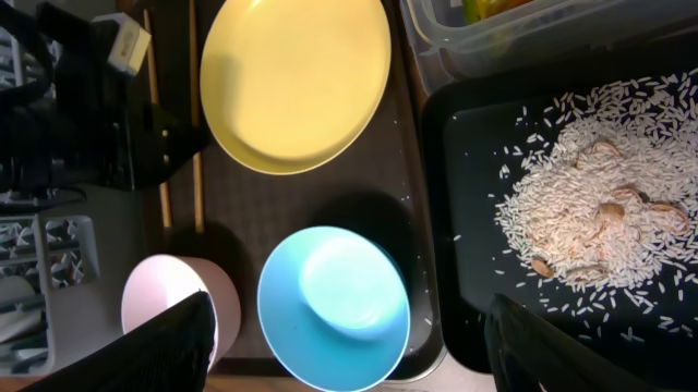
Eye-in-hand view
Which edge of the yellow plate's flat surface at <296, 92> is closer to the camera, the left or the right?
Right.
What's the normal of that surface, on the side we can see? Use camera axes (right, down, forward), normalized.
[-0.38, 0.01, -0.92]
